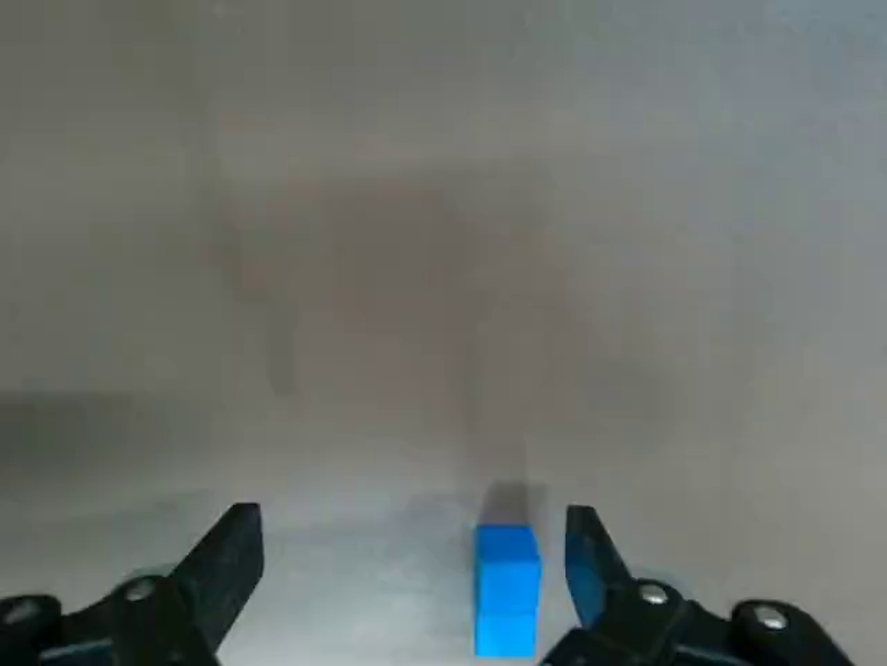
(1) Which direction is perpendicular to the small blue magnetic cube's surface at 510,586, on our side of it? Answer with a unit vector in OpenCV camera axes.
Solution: [-0.04, 0.26, -0.96]
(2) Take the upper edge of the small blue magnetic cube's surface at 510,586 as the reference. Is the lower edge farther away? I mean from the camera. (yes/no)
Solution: yes
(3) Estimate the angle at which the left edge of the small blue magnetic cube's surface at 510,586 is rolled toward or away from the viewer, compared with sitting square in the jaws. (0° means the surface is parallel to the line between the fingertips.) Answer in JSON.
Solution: {"direction": "away", "degrees": 1}
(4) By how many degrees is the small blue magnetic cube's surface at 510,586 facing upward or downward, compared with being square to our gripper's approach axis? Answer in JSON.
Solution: {"direction": "down", "degrees": 9}
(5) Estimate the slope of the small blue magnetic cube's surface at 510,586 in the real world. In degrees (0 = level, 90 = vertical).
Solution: 3°
